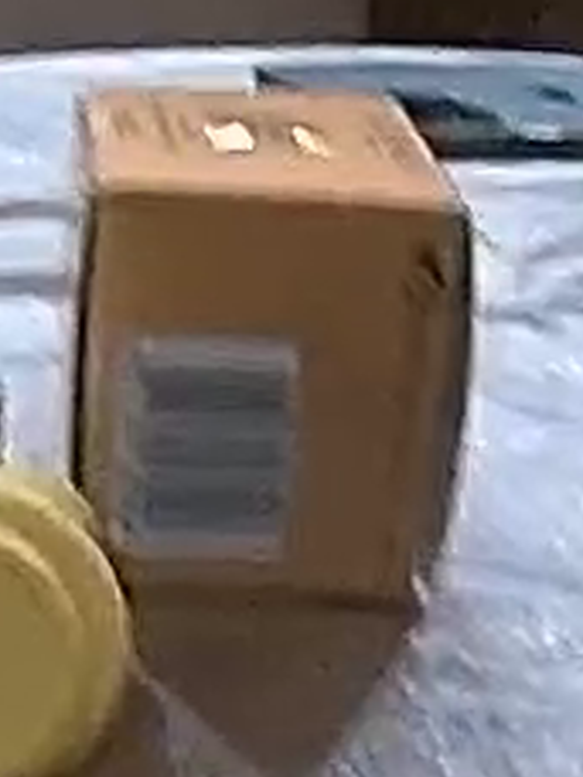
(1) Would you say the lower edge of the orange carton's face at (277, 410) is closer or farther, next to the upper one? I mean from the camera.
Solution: Farther.
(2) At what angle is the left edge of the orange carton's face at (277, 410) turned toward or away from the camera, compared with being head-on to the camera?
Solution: Away by 2 degrees.
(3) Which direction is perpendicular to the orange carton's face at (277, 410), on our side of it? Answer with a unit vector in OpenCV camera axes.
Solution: (-0.02, 0.33, -0.94)
